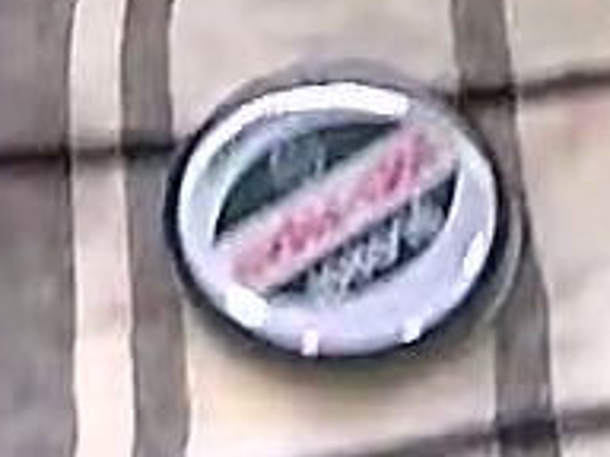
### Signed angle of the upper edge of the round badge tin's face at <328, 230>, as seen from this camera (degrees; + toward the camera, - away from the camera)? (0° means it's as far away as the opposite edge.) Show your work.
Normal (right, down, forward): (-0.08, -0.32, -0.94)
Result: -19

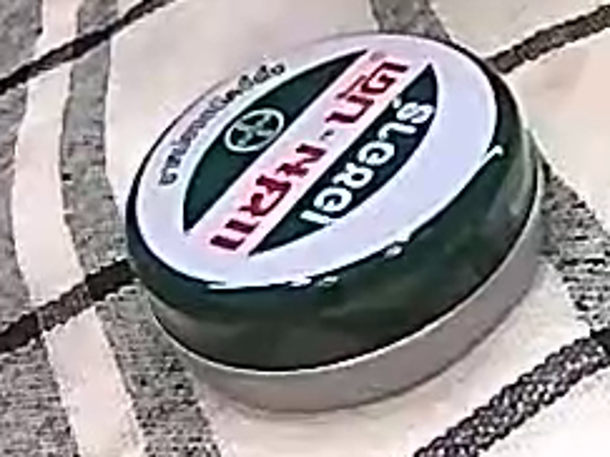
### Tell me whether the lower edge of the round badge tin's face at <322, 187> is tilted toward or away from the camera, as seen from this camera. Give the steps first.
Normal (right, down, forward): (-0.31, -0.71, -0.63)
Result: Toward the camera

